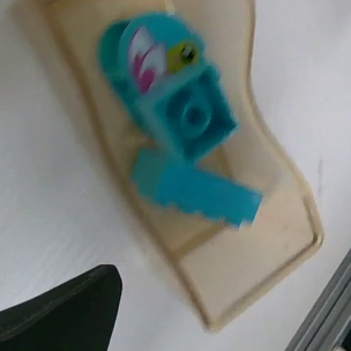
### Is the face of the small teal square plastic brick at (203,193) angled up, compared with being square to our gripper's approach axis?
yes

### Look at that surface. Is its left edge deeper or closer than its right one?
closer

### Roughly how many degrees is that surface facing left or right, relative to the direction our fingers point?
40° right

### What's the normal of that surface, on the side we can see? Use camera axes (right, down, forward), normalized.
[0.43, 0.20, -0.88]

